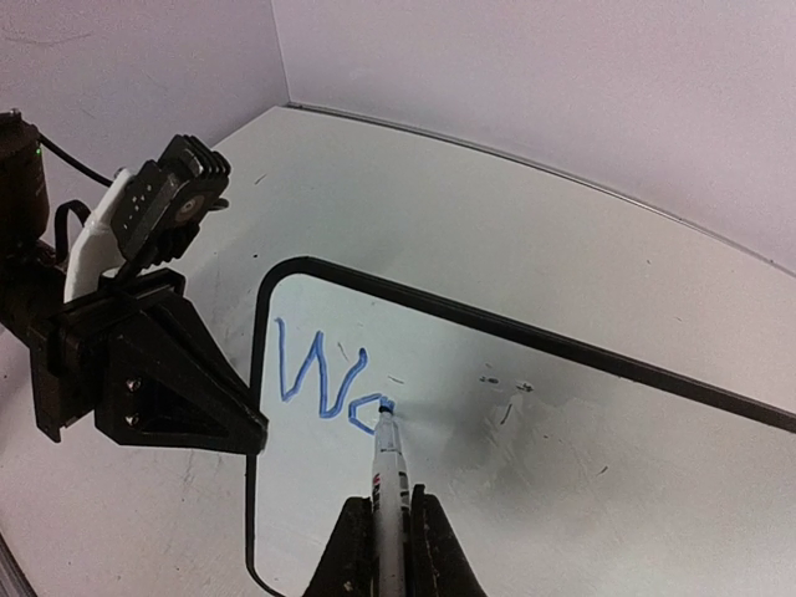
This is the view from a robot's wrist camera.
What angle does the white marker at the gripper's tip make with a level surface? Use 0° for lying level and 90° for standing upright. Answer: 45°.
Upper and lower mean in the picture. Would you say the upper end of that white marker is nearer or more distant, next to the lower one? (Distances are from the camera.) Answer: More distant.
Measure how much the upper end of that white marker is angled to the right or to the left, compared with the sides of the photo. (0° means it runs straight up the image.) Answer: 2° to the left.
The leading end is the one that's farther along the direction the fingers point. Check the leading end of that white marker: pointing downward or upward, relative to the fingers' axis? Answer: Downward.
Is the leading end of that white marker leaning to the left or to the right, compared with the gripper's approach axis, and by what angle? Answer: 1° to the left.
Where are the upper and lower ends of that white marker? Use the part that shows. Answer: 386,403 and 393,596
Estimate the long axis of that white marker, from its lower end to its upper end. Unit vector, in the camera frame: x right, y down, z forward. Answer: (-0.04, -0.08, 1.00)
